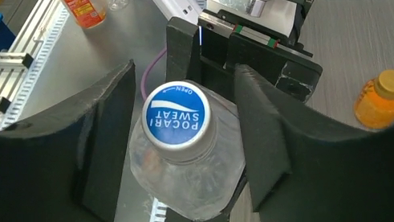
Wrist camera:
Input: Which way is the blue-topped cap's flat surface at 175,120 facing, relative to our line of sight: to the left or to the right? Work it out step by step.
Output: Normal (right, down, forward): x=-0.12, y=-0.13, z=-0.98
Result: to the left
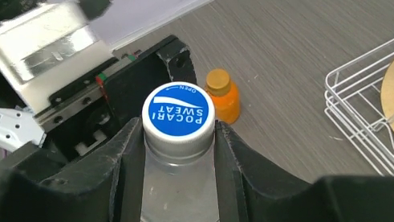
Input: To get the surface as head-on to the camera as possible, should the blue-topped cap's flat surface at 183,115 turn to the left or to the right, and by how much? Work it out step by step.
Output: Normal (right, down, forward): x=0.00, y=-0.48, z=-0.87
Result: turn it 2° to the right
